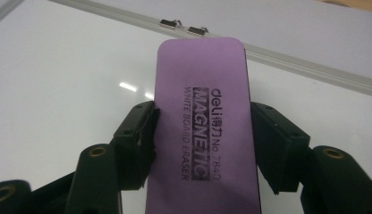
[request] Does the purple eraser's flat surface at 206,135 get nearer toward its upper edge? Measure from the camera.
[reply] no
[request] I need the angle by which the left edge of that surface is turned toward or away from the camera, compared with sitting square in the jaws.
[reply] away by 7 degrees
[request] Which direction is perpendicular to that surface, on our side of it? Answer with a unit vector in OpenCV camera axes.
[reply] x=-0.09, y=-0.30, z=-0.95
